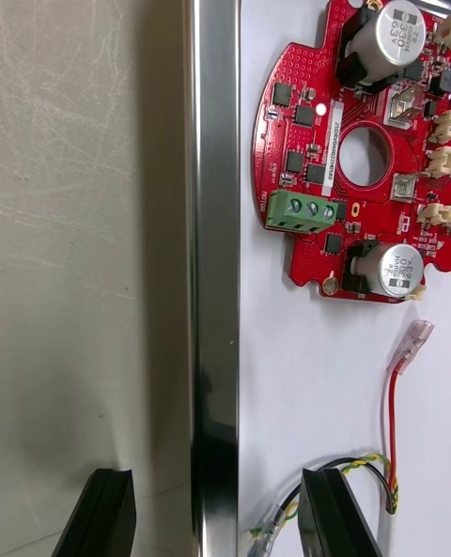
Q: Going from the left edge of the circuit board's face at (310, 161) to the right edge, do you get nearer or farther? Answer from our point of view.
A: farther
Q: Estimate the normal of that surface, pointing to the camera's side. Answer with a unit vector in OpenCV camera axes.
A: x=0.28, y=0.10, z=-0.96
